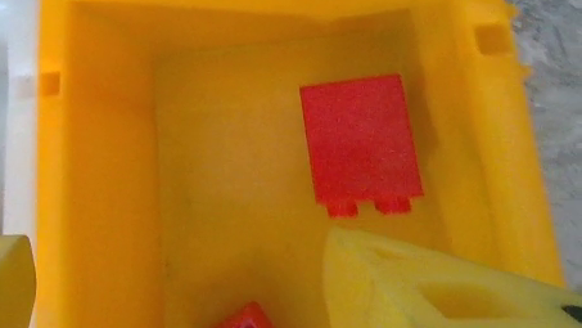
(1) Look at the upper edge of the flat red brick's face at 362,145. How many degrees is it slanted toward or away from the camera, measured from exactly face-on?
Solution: 3° away
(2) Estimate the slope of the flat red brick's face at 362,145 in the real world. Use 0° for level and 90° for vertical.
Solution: 1°
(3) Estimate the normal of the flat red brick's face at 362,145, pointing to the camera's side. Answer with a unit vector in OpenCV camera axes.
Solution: (-0.05, -0.01, -1.00)
